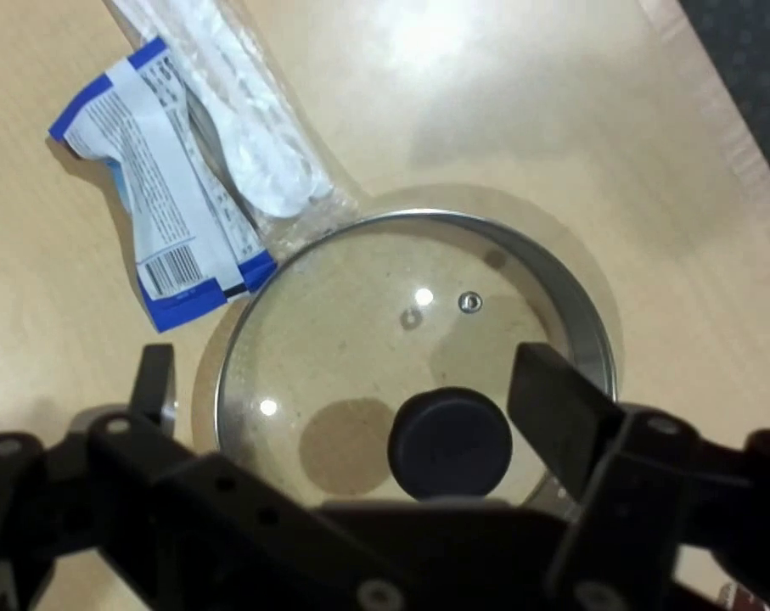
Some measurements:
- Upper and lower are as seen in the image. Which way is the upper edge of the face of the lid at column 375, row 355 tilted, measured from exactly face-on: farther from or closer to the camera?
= Closer to the camera.
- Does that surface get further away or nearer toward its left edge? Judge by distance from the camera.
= Nearer.
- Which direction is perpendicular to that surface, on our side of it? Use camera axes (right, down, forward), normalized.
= [0.26, 0.15, -0.95]
